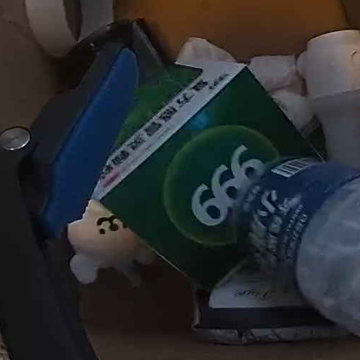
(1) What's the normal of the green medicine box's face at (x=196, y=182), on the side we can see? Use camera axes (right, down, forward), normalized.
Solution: x=0.21, y=0.27, z=-0.94
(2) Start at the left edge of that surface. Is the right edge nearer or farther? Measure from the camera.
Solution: farther
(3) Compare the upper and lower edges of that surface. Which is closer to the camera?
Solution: the upper edge
